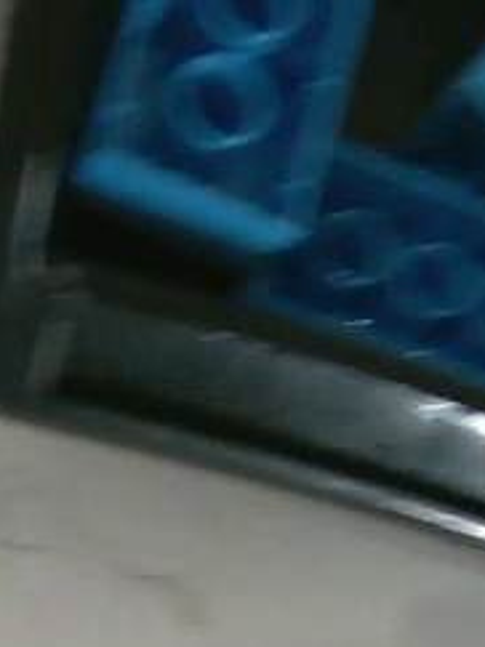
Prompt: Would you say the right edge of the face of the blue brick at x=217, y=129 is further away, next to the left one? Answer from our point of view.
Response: Yes.

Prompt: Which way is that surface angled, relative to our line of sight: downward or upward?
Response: Upward.

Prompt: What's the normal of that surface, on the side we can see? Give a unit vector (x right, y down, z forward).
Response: (0.36, -0.28, -0.89)

